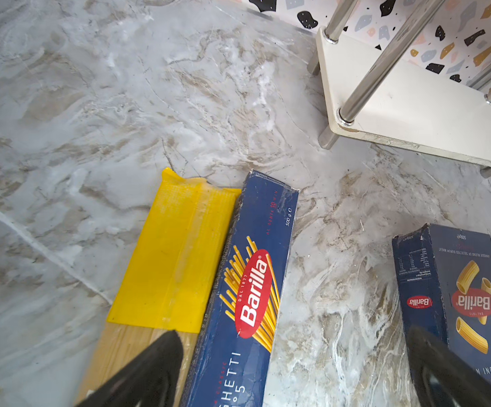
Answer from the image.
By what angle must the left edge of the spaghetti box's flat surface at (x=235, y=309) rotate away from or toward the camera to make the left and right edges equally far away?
turn it away from the camera by 1 degree
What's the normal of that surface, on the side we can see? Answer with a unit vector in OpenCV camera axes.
(0.06, -0.40, -0.92)
